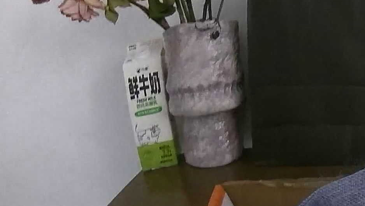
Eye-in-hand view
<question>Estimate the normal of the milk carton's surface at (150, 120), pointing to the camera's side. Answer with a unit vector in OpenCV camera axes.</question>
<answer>x=-0.13, y=0.14, z=-0.98</answer>
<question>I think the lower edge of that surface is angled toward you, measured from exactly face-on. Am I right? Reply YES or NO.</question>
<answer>NO</answer>
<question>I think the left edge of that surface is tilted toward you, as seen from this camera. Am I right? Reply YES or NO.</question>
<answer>NO</answer>
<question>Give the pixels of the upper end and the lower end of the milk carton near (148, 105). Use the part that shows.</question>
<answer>(141, 42) and (159, 168)</answer>
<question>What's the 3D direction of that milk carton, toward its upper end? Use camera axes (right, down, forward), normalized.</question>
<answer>x=-0.15, y=-0.98, z=-0.11</answer>
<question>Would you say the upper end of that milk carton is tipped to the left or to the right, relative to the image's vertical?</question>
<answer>Left.</answer>
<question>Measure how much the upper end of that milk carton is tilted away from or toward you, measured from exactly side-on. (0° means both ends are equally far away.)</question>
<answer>Toward by 6 degrees.</answer>
